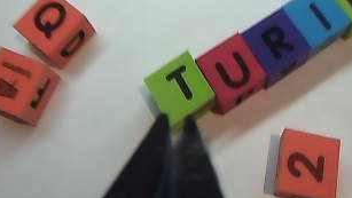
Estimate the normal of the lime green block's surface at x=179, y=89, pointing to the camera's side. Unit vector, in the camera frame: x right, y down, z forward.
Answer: x=-0.10, y=-0.18, z=-0.98
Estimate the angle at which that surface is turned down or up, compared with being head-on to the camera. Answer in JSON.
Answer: {"direction": "up", "degrees": 11}
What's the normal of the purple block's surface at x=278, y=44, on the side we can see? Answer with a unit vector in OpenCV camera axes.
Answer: x=-0.09, y=-0.16, z=-0.98
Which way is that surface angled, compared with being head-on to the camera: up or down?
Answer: Up
